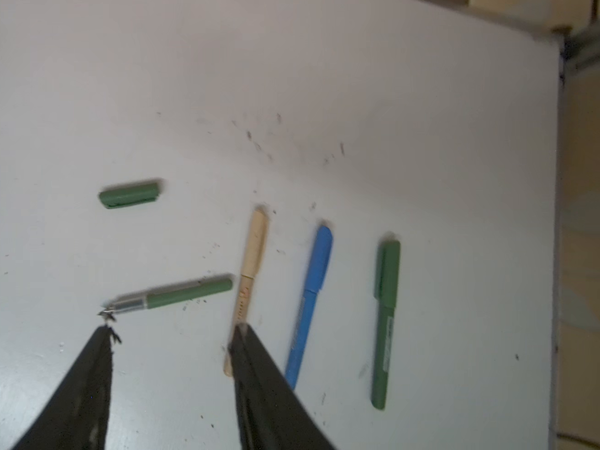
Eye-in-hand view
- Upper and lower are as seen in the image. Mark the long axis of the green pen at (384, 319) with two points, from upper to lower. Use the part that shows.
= (389, 239) and (380, 410)
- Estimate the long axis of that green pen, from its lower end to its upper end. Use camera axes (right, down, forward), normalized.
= [0.14, -0.98, 0.12]
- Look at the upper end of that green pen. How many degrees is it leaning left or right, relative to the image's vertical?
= right by 3 degrees
